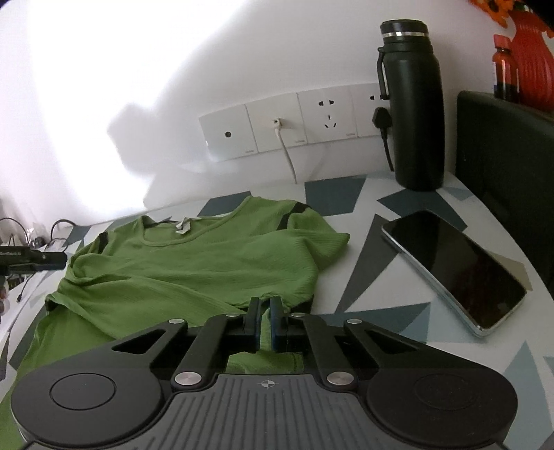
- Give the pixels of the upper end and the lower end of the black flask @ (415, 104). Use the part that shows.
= (396, 20) and (421, 190)
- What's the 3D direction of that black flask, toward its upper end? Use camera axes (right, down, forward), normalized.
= x=-0.25, y=-0.84, z=-0.48
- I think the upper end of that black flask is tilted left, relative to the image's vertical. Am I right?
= Yes
